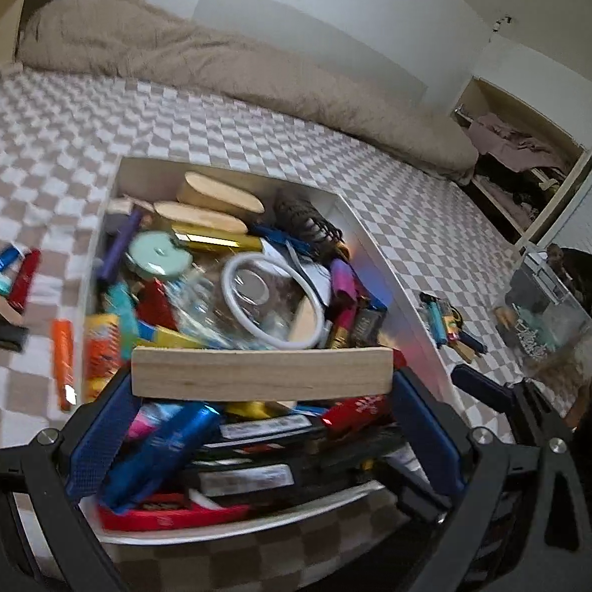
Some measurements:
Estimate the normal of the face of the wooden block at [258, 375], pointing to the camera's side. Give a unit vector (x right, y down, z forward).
(0.19, -0.09, -0.98)
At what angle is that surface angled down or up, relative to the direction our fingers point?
23 degrees up
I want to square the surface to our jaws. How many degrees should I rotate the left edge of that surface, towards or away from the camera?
turn it 4 degrees away from the camera
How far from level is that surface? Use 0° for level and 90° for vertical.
37 degrees
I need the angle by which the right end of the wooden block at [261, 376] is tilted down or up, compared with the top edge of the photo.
1 degree down
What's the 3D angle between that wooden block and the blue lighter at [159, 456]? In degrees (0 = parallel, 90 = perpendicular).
52 degrees
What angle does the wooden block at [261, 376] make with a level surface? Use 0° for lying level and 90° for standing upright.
16 degrees
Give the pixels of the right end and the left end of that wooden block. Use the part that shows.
[392, 373] and [131, 368]
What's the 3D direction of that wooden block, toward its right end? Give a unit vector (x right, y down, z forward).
(0.98, 0.04, 0.19)
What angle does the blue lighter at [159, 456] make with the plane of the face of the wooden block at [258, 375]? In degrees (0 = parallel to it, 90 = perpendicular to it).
32 degrees
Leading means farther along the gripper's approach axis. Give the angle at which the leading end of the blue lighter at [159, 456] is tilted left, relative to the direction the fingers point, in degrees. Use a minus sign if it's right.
-39
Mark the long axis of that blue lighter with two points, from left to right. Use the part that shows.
[105, 505] and [212, 405]
